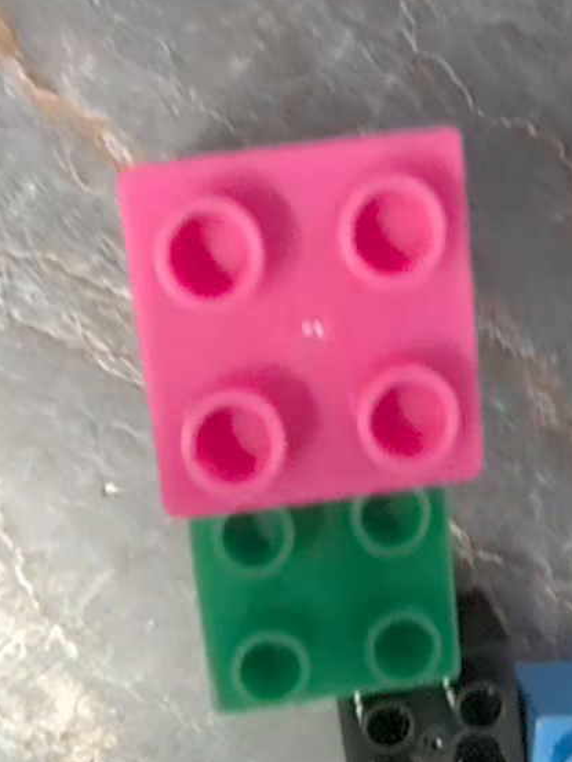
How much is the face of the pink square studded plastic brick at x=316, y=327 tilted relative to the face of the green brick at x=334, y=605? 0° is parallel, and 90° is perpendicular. 3 deg
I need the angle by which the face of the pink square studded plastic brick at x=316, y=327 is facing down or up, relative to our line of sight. down by 11 deg
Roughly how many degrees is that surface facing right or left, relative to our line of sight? right by 5 deg
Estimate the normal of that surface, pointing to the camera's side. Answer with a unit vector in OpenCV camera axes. x=0.05, y=0.23, z=-0.97
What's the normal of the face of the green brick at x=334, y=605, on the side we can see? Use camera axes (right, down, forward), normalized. x=0.06, y=0.18, z=-0.98
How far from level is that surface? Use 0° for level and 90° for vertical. 3 deg
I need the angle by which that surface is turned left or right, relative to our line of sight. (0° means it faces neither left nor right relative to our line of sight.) right by 7 deg
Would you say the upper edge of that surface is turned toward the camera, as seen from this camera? yes
